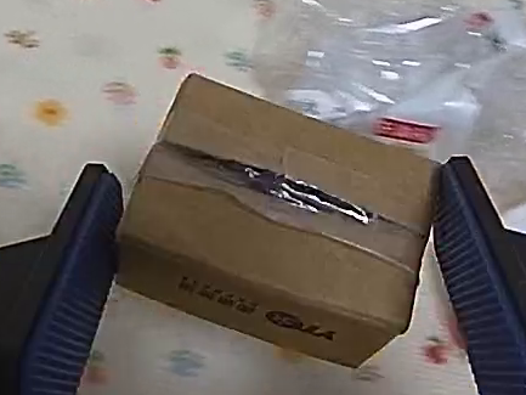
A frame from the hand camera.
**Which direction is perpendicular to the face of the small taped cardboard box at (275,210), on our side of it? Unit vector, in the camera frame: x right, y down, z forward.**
[0.19, -0.32, -0.93]

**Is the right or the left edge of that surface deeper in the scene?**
right

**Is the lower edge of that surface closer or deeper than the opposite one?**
closer

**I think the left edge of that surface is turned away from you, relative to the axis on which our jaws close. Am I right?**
no

